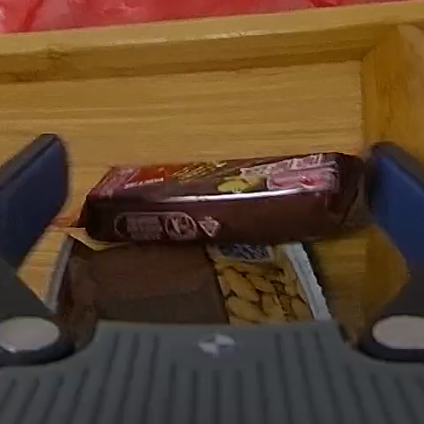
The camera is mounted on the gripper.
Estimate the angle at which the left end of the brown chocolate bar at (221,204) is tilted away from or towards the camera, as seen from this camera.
16° away

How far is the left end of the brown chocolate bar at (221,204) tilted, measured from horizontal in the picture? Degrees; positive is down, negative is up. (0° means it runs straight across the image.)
3

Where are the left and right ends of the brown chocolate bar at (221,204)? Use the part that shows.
(80,207) and (363,194)

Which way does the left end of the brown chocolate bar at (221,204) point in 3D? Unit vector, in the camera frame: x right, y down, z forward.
x=-0.96, y=0.04, z=0.28

